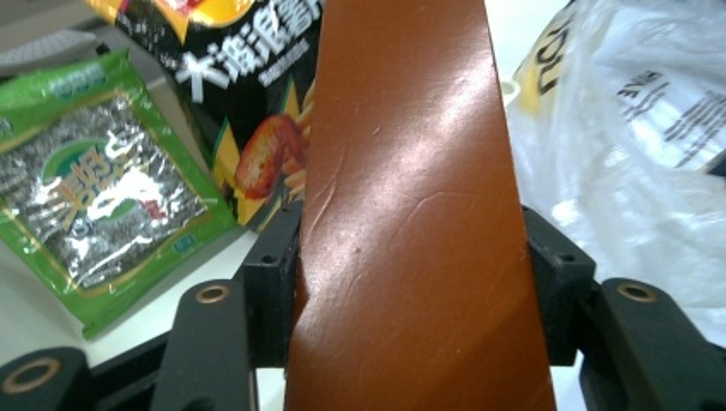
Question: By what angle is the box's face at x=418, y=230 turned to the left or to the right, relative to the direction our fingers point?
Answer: Left by 4°

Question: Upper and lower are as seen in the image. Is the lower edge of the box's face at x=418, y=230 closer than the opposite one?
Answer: Yes

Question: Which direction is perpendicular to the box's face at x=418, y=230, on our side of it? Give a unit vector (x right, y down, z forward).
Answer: x=-0.05, y=-0.41, z=-0.91

